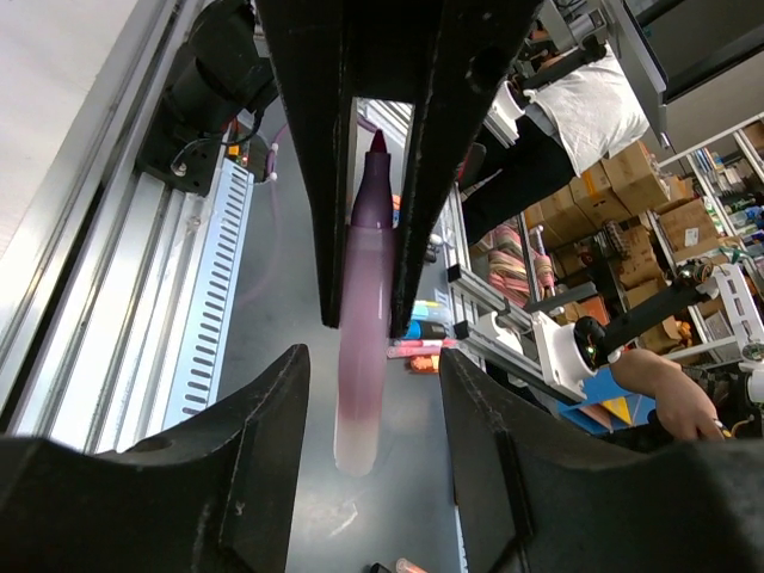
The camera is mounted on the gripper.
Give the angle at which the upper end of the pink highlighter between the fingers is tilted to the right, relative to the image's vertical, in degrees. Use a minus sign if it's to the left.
5

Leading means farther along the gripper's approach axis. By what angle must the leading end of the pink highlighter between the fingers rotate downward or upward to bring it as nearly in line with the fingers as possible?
turn it down by 55 deg

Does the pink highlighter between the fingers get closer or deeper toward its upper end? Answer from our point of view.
closer

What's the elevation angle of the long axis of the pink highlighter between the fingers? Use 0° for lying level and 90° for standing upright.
35 deg

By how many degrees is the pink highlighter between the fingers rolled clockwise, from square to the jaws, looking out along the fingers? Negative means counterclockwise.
5

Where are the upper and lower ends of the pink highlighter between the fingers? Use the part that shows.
(379, 130) and (352, 475)

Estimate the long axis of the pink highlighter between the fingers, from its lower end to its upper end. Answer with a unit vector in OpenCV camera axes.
(0.09, -0.97, -0.23)

